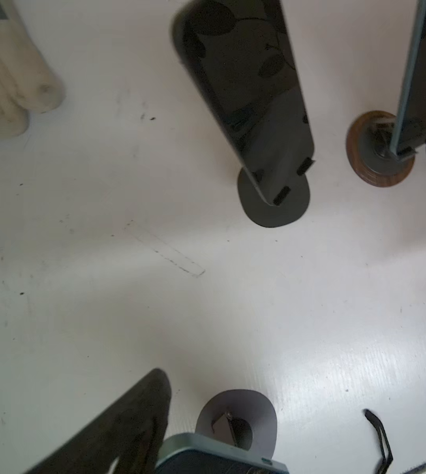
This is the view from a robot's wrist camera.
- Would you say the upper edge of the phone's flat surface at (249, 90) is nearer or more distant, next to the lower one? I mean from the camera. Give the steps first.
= Normal (right, down, forward): [0.59, 0.48, -0.65]
Result: nearer
